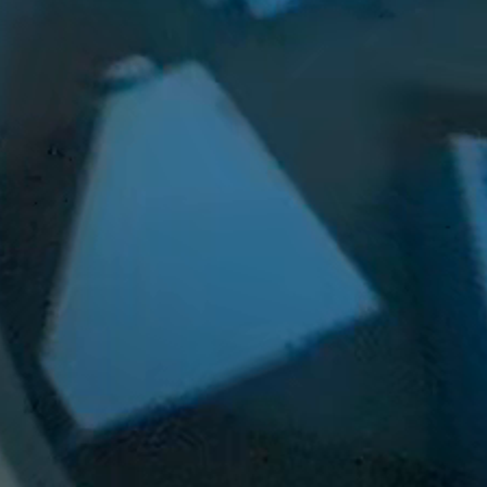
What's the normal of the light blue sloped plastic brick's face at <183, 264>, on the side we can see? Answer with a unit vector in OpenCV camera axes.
(0.35, -0.28, -0.89)
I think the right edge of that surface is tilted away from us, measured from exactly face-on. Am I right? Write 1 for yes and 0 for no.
1
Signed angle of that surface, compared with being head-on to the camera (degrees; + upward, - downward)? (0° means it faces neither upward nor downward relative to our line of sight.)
16
